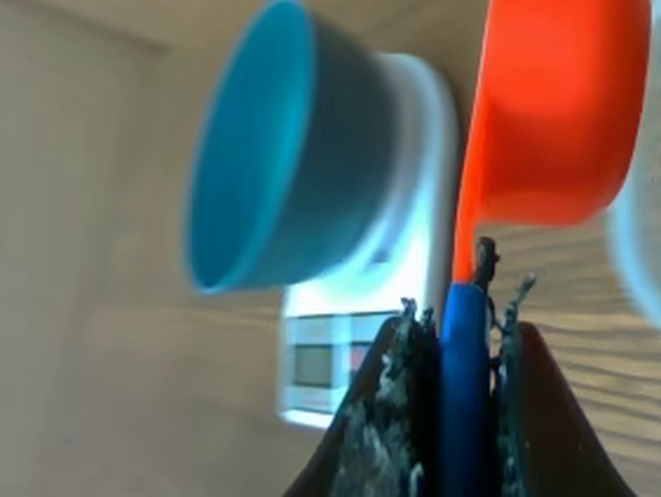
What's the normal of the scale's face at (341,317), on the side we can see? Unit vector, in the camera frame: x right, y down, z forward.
[-0.88, -0.08, -0.46]
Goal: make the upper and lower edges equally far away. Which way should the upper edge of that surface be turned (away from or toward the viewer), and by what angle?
turn it toward the viewer by 4°
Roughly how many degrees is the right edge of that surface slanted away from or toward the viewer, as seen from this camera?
toward by 61°
